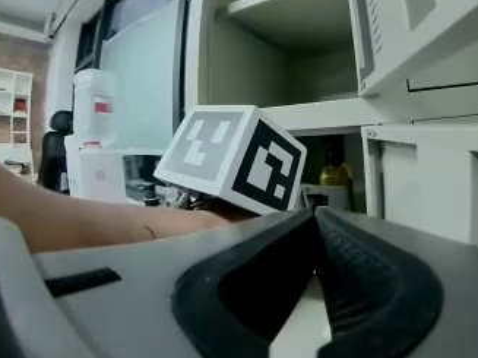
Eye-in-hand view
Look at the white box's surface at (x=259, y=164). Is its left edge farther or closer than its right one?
closer
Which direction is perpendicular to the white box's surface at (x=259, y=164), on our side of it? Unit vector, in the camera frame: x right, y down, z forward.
(0.57, 0.03, -0.82)
